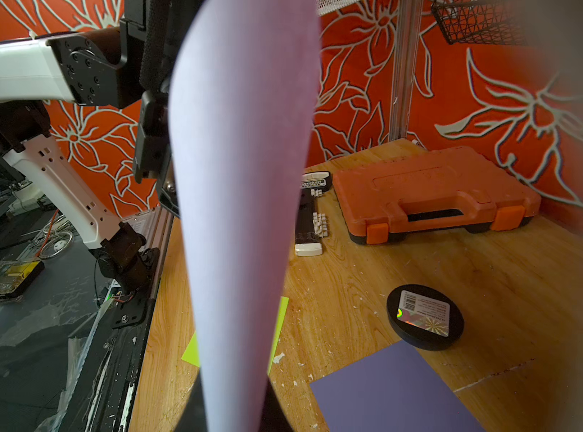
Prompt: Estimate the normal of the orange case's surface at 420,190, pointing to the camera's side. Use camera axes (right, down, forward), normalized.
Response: (-0.14, -0.76, -0.63)

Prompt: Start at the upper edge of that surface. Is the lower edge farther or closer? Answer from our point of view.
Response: Closer.

